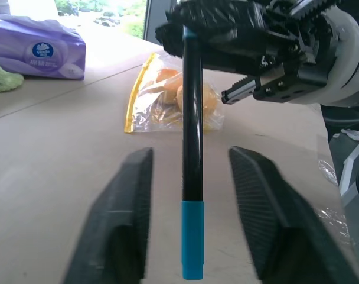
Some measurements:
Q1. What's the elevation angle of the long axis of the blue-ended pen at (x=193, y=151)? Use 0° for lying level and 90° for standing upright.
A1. 43 degrees

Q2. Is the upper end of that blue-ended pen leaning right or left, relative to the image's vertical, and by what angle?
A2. 0 degrees

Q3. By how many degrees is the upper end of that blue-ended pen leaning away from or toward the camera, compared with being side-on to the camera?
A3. 11 degrees away from the camera

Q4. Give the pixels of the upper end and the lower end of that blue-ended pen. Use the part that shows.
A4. (x=192, y=27) and (x=193, y=279)

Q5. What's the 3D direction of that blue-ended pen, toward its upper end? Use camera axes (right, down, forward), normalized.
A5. [0.00, -0.98, 0.19]

